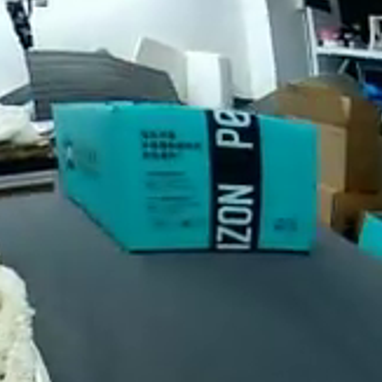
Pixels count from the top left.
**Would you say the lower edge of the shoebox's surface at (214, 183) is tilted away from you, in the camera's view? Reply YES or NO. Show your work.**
Normal (right, down, forward): x=0.40, y=0.19, z=-0.90
Result: YES

